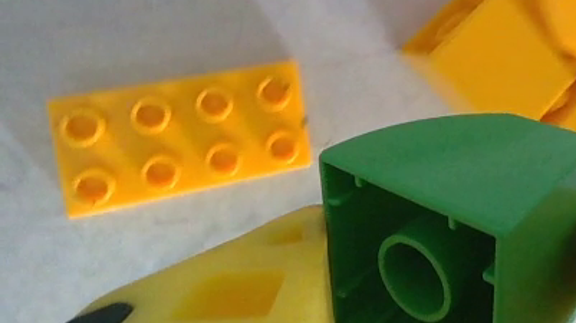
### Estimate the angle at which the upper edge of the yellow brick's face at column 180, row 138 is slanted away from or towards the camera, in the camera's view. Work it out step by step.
Normal (right, down, forward): [0.06, 0.18, -0.98]
Result: 8 degrees towards

